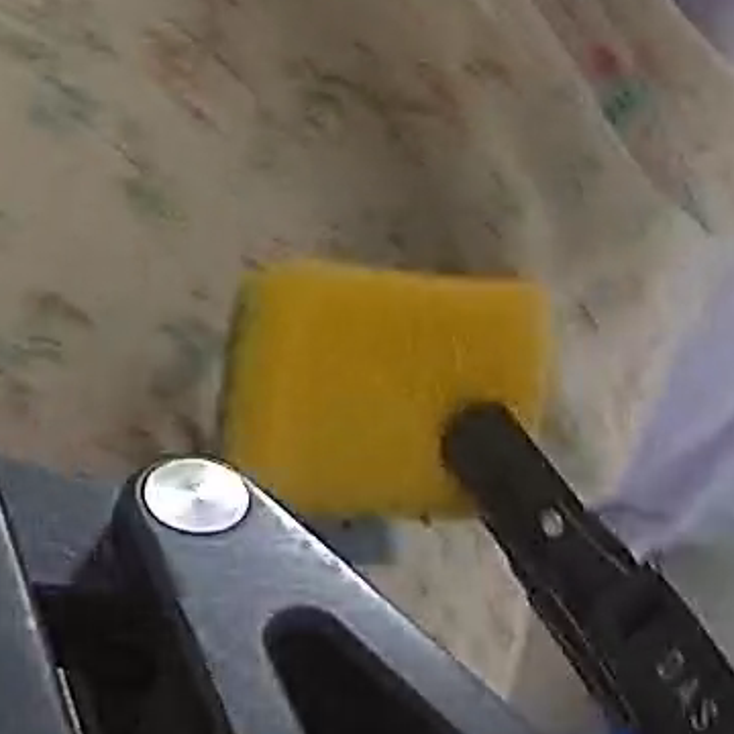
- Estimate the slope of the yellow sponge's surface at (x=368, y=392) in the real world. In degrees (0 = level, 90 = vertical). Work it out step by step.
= Normal (right, down, forward): x=0.38, y=0.03, z=-0.92
Up: x=0.91, y=-0.03, z=-0.42
Result: 43 degrees
